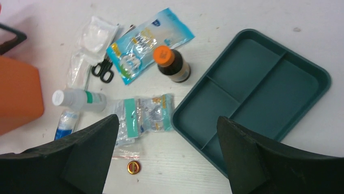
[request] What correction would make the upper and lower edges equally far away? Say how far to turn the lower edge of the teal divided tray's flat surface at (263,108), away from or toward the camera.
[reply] Turn it away from the camera by 4°
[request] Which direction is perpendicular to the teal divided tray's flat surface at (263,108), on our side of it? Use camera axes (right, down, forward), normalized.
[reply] [-0.29, -0.12, -0.95]
